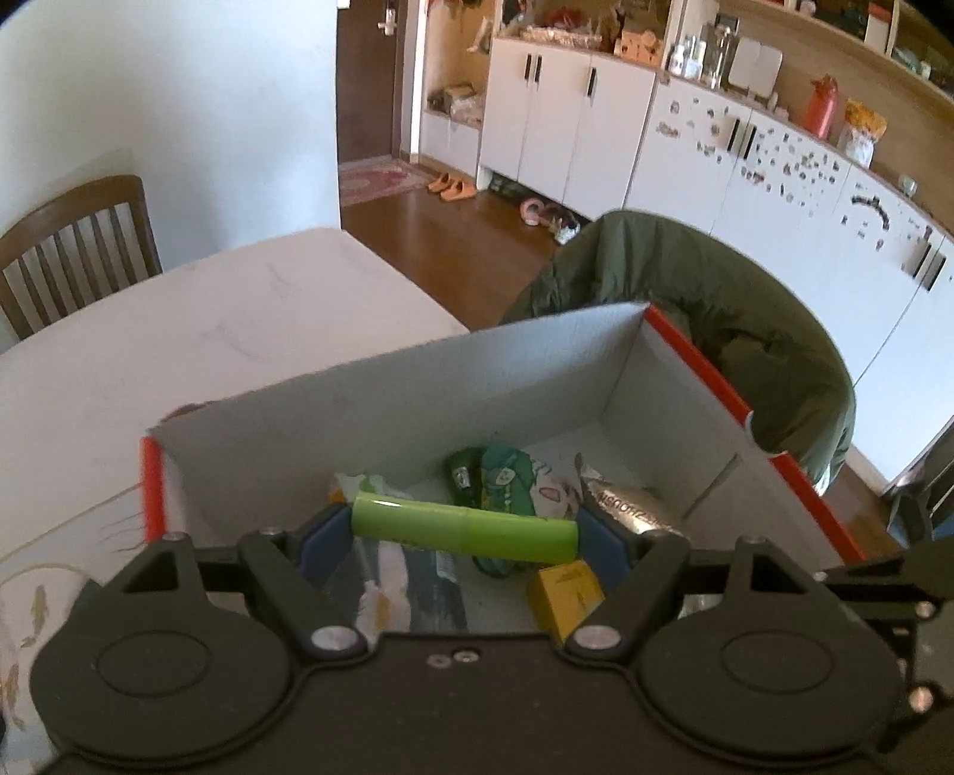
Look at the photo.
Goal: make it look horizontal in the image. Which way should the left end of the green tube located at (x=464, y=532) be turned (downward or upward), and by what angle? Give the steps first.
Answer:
Ends: left (x=351, y=514); right (x=577, y=545)
Result: Turn it down by 8°
